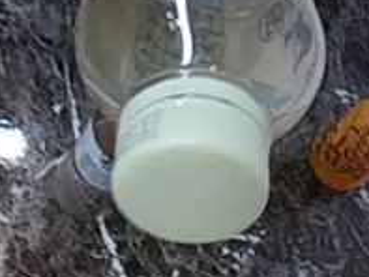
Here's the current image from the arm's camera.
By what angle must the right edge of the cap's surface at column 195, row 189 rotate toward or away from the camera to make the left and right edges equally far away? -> 0 degrees.
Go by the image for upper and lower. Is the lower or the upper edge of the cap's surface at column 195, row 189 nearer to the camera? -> The upper edge.
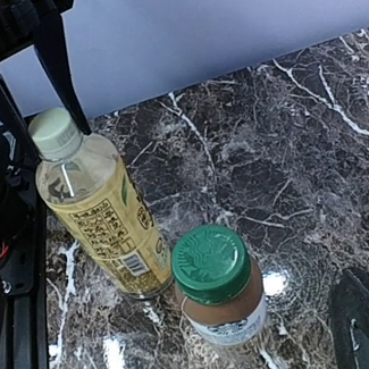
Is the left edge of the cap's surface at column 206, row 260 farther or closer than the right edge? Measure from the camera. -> Farther.
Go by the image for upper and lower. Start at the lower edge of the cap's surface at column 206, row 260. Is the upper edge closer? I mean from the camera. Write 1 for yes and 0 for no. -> 0
